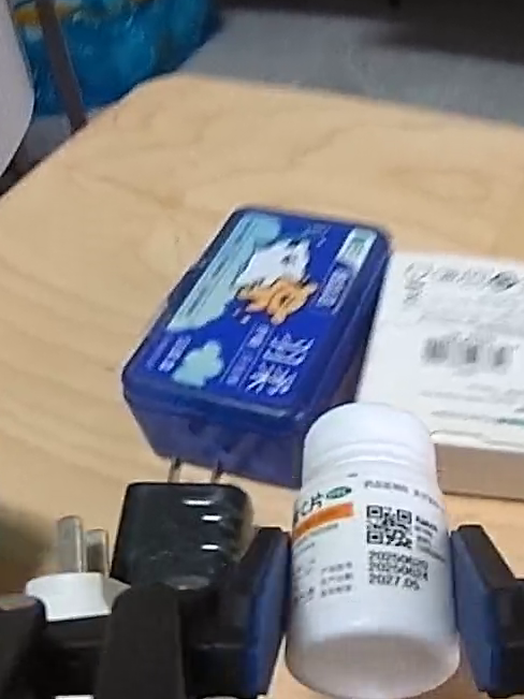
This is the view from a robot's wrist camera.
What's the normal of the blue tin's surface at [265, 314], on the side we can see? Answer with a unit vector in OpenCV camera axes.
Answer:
[-0.14, -0.70, -0.70]
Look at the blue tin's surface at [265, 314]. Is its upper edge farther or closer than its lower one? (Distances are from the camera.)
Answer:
Farther.
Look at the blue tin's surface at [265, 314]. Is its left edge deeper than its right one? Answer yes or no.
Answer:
Yes.
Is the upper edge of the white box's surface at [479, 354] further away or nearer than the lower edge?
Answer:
Further away.
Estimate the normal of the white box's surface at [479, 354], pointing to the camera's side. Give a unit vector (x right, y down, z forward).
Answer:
[-0.13, -0.68, -0.72]
